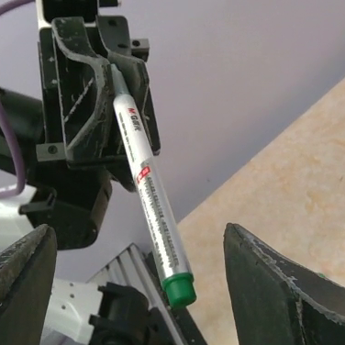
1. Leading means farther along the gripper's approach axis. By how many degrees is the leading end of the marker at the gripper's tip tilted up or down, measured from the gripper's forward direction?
0°
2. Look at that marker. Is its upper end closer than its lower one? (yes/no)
no
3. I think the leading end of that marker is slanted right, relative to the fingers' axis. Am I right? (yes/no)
no
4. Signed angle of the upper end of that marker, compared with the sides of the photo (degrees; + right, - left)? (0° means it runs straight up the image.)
-17
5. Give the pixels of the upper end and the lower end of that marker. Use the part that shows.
(112, 65) and (186, 306)
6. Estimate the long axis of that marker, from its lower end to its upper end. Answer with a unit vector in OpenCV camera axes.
[-0.27, -0.74, 0.62]
